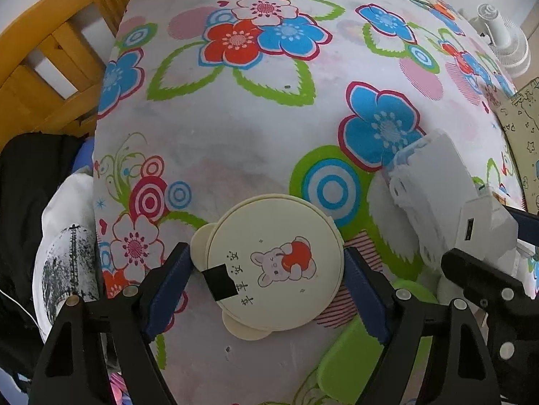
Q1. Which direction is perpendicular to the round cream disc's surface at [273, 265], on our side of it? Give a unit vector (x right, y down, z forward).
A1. (0.03, -0.19, -0.98)

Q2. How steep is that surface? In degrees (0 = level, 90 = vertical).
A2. 0 deg.

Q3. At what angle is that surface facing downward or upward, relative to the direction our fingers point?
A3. Up by 30 deg.

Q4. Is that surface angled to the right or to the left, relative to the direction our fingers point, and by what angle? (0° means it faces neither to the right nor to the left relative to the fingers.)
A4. 0 deg.

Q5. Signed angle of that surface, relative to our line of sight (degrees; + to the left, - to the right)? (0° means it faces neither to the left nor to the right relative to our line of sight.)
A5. -3

